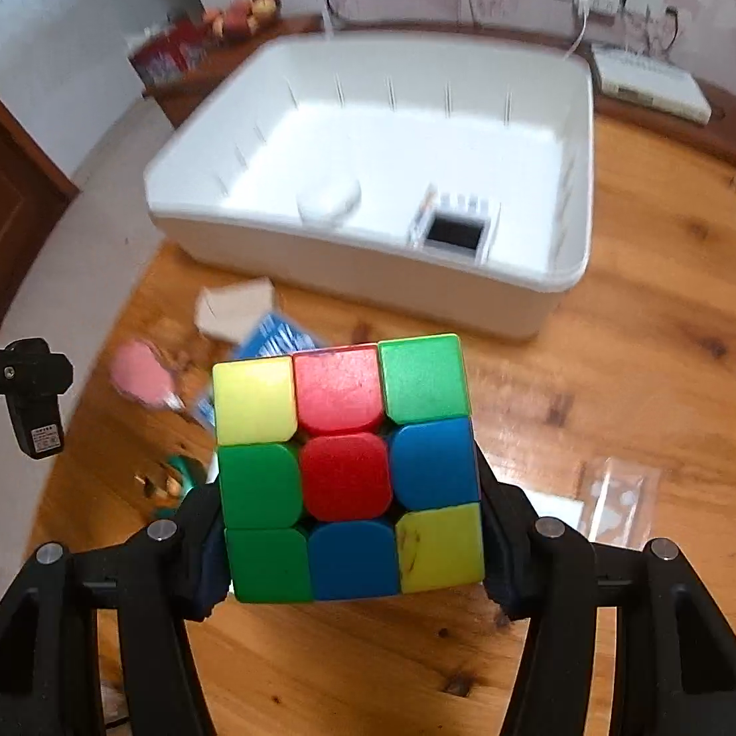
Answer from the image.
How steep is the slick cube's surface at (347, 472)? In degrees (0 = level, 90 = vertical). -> 14 deg.
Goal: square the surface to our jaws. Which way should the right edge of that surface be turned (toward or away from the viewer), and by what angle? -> Turn it away from the viewer by 2 deg.
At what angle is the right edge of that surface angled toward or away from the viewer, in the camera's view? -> Toward the viewer by 3 deg.
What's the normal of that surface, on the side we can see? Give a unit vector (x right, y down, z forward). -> (-0.01, -0.17, -0.99)
